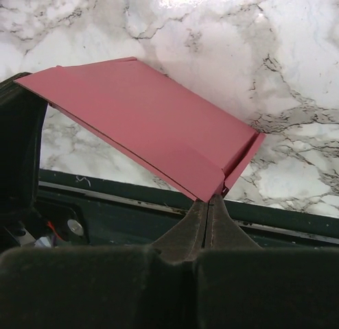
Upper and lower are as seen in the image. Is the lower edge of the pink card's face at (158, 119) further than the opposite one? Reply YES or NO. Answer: NO
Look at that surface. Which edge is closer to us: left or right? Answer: the left edge
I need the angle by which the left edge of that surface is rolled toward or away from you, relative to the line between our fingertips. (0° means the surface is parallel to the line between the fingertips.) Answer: toward me by 26 degrees
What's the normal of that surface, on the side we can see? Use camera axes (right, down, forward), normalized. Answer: (0.31, -0.71, -0.63)
